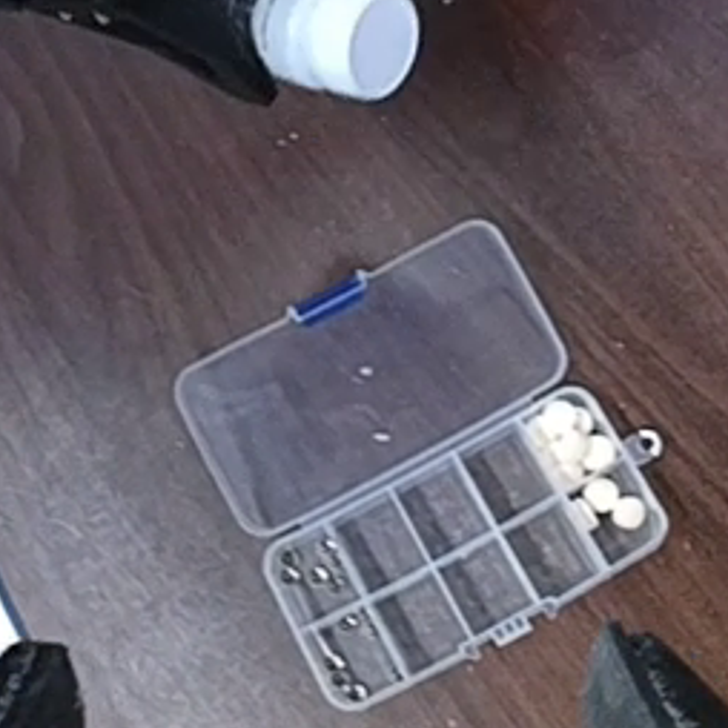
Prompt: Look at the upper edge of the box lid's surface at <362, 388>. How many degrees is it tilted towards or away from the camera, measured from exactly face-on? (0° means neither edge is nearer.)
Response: 15° away from the camera

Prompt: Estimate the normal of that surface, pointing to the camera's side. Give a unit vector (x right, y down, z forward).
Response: [-0.11, -0.28, -0.95]

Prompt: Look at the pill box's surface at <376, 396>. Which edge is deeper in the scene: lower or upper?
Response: the upper edge

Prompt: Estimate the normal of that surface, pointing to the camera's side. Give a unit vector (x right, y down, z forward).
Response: [-0.15, -0.32, -0.94]

